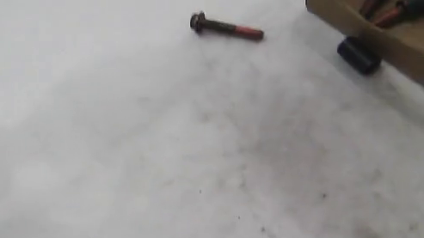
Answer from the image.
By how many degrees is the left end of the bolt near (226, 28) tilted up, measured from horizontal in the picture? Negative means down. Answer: 12
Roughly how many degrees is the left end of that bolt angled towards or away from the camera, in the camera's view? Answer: away by 21 deg
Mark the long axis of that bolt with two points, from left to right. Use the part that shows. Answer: (190, 20) and (263, 35)
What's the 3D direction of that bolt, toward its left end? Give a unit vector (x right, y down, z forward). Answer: x=-0.90, y=-0.29, z=0.34
